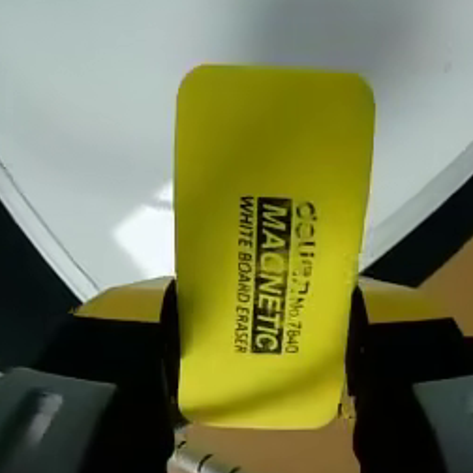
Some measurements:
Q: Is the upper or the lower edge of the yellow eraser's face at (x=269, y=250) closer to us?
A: Upper.
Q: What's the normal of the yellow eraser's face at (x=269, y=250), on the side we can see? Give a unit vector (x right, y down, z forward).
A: [-0.05, 0.27, -0.96]
